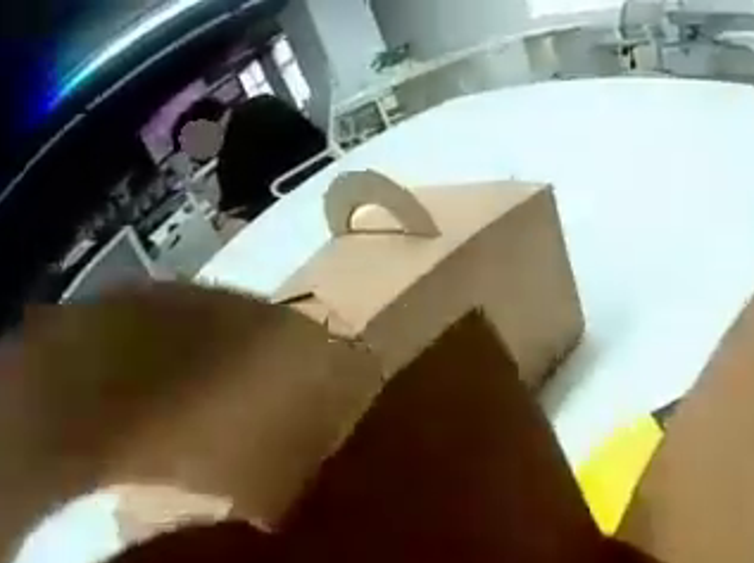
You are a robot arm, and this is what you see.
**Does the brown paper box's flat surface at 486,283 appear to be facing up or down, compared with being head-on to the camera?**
Down.

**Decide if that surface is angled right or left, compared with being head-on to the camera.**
Right.

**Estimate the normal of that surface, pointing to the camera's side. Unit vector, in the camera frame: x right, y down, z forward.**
(0.57, 0.07, -0.82)

